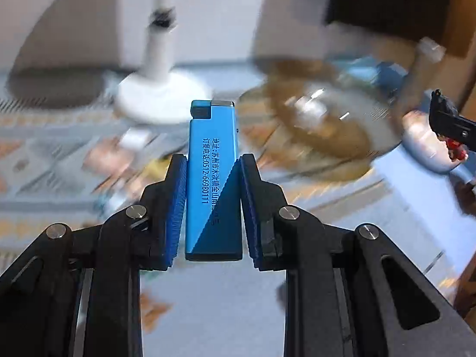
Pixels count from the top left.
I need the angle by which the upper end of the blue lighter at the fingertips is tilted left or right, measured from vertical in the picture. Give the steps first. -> Ends: upper 212,100; lower 214,260
Result: left by 1°
